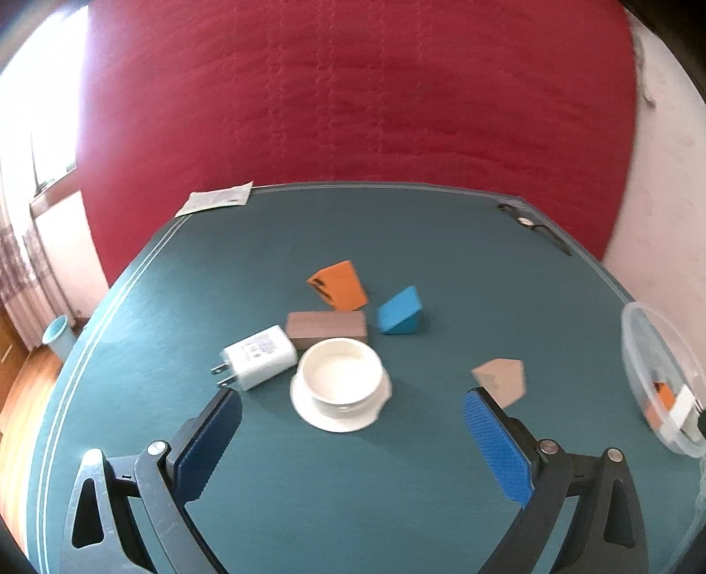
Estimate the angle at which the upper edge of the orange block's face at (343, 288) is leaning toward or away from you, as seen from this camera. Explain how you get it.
Normal (right, down, forward): x=0.39, y=-0.13, z=-0.91
Result: 8° away.
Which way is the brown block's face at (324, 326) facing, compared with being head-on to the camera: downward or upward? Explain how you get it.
Normal (right, down, forward): x=0.03, y=-0.78, z=-0.62
Result: Up.
